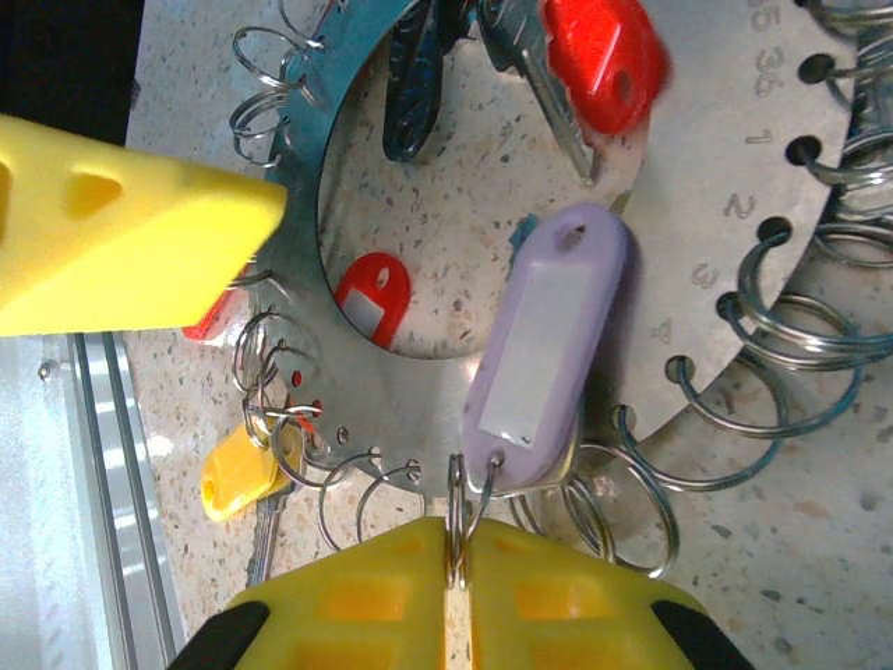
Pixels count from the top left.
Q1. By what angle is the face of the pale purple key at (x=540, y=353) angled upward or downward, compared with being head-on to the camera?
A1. 12 degrees up

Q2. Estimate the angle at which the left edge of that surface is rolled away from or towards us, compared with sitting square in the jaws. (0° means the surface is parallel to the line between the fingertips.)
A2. 35 degrees away

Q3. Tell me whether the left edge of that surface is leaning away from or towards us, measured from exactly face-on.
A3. away

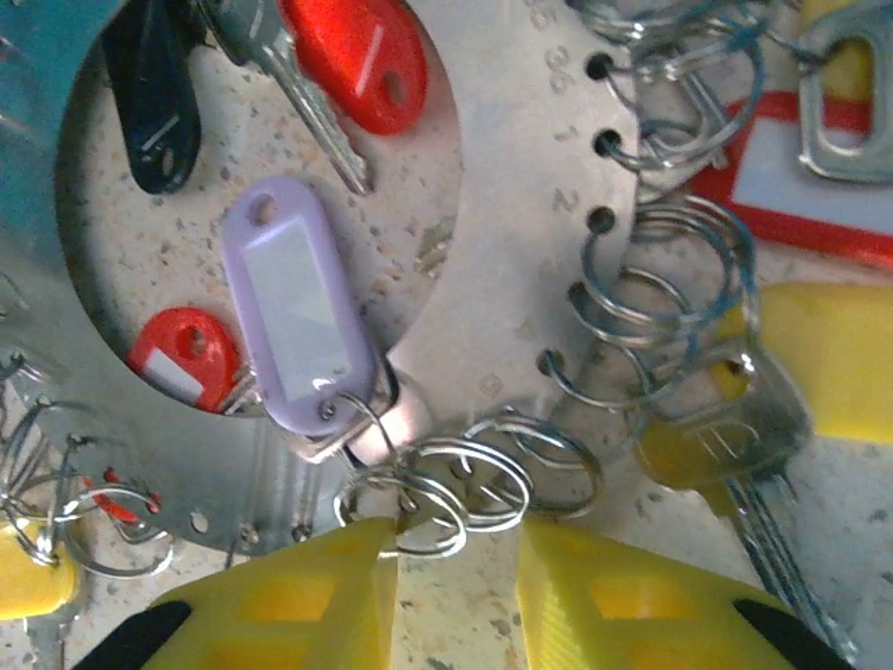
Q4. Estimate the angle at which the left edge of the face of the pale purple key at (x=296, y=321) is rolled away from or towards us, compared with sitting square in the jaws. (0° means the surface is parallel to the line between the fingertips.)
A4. 15 degrees away

